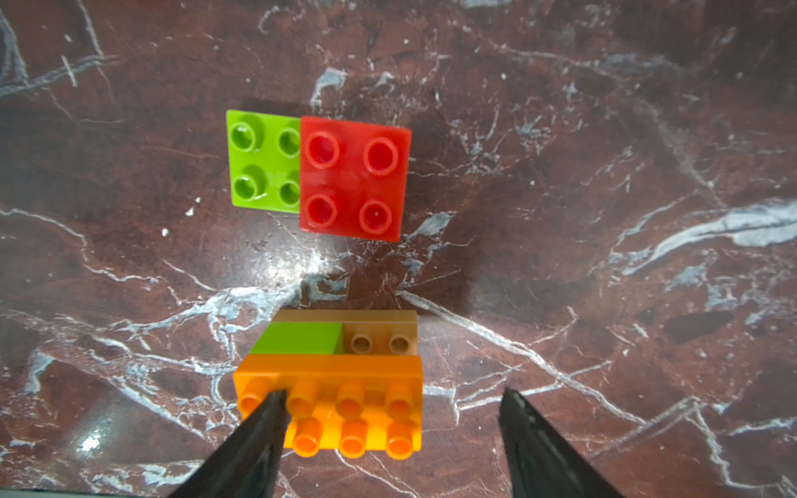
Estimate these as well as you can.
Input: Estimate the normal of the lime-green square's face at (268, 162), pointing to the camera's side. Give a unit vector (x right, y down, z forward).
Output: [-0.06, 0.33, -0.94]
